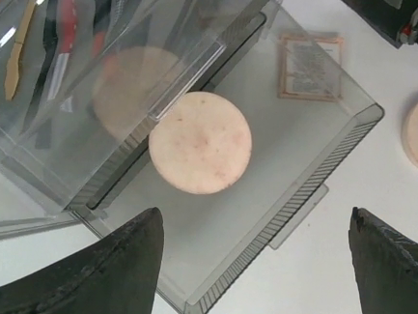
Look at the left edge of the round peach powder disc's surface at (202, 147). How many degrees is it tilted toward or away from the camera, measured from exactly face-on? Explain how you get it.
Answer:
Normal (right, down, forward): (0.08, -0.08, -0.99)
Result: Toward by 4°.
